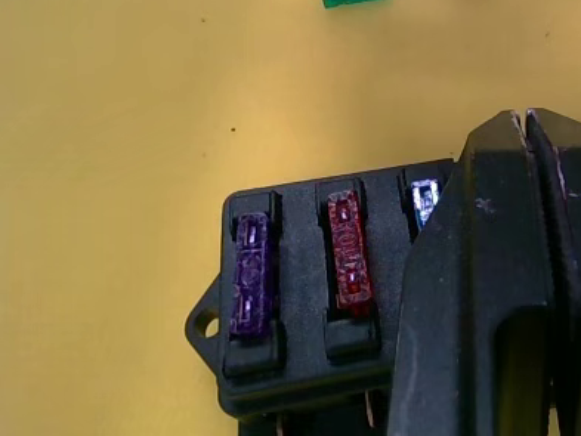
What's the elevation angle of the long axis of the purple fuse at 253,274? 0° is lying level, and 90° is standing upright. 7 degrees
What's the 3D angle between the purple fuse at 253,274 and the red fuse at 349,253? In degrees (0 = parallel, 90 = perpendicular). 2 degrees
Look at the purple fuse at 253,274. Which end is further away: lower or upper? the upper end
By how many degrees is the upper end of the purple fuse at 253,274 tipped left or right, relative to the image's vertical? 1 degree right
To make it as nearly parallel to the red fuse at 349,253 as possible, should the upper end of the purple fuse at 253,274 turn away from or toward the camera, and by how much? turn it 1 degree toward the camera
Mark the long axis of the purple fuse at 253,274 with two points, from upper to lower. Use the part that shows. 254,214 and 253,338
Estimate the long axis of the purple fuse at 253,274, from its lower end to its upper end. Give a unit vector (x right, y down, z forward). [-0.05, -0.88, 0.48]
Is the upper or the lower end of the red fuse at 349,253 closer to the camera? the lower end
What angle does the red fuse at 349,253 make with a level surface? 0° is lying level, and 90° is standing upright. 6 degrees
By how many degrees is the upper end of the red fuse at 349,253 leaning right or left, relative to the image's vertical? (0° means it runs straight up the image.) 8 degrees left
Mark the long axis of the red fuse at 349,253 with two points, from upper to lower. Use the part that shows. 340,191 and 358,317
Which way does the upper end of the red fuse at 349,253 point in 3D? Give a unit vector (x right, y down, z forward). [-0.09, -0.88, 0.46]
